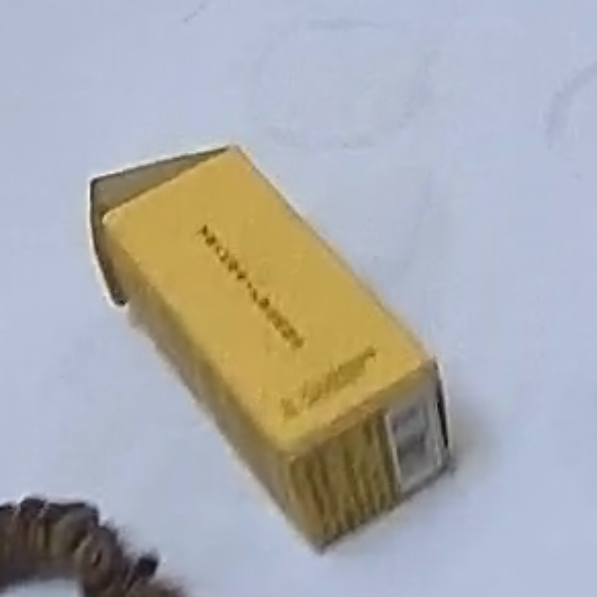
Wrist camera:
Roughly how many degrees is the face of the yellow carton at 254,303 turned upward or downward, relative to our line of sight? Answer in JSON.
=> {"direction": "up", "degrees": 38}
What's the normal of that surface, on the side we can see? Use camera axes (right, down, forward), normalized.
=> (-0.22, -0.60, -0.77)
